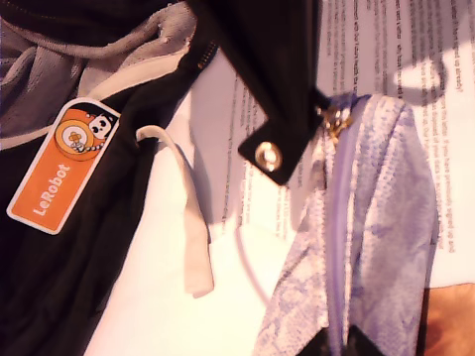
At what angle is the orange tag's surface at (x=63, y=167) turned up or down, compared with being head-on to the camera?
1° down

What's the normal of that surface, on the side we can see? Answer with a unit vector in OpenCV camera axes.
(0.20, 0.02, -0.98)

